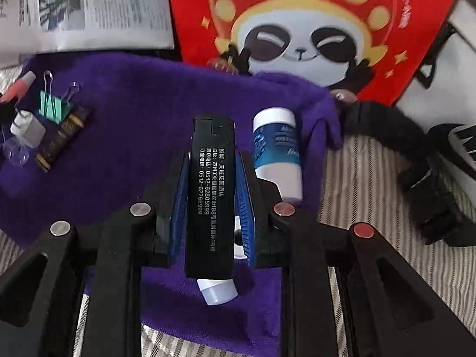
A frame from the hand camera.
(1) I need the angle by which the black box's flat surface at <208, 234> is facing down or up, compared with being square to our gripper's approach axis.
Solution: up by 33°
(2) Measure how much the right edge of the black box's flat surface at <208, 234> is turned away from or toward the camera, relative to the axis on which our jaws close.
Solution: toward the camera by 2°
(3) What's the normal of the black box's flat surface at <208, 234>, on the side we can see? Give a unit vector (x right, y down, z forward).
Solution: x=0.07, y=0.01, z=-1.00
